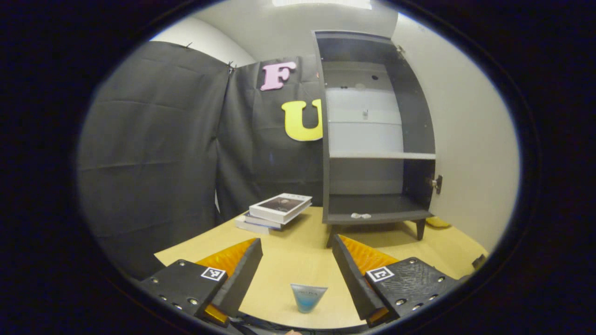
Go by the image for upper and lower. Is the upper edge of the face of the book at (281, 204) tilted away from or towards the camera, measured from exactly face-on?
away
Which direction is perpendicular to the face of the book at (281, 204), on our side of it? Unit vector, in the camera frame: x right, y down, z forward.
(-0.01, -1.00, -0.09)
